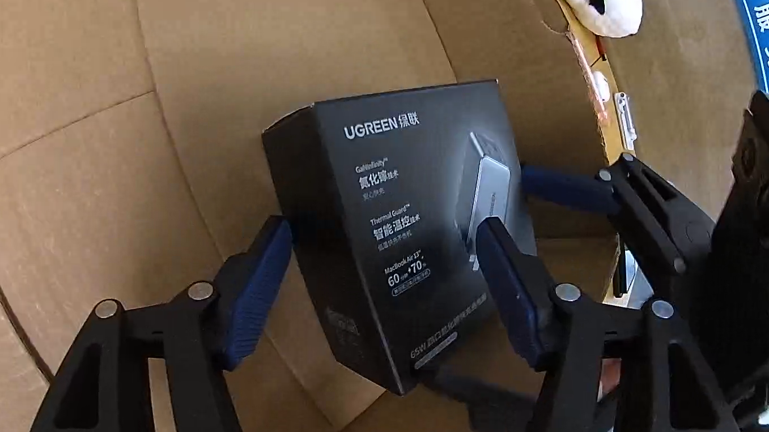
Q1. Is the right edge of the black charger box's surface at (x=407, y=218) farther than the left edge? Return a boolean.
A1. true

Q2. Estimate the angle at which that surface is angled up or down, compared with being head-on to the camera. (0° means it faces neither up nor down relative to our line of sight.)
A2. 0 deg

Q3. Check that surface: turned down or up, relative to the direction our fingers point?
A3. up

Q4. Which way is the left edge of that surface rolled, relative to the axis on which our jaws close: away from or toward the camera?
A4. toward

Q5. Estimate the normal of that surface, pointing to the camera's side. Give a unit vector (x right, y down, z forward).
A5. (0.60, 0.00, -0.80)

